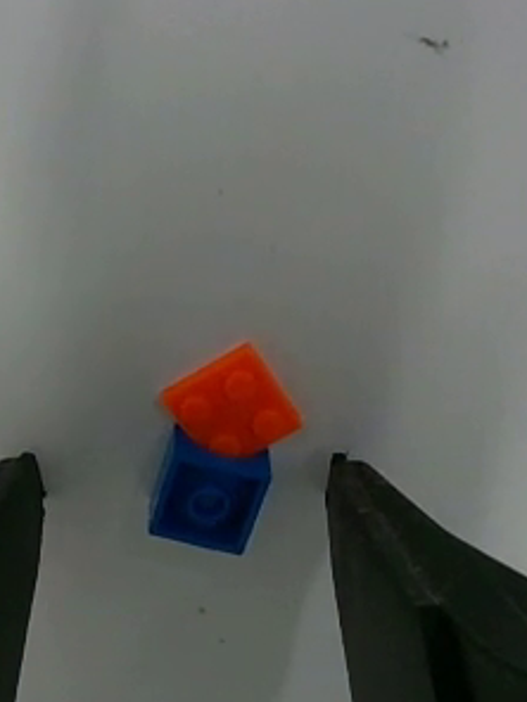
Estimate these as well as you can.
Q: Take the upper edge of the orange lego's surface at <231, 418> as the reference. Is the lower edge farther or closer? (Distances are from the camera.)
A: farther
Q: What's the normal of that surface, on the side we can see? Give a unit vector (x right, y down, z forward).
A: [0.04, 0.32, -0.95]
